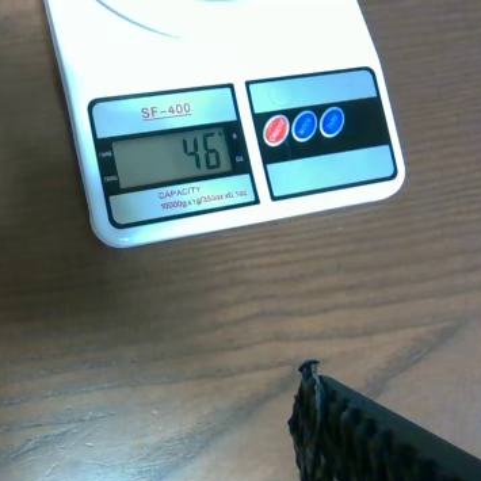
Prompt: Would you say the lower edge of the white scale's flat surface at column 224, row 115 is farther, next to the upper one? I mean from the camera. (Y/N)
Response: N

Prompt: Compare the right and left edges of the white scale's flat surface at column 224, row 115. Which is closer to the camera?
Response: the left edge

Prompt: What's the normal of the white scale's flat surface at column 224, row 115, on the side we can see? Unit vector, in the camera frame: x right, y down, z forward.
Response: (0.46, -0.12, -0.88)

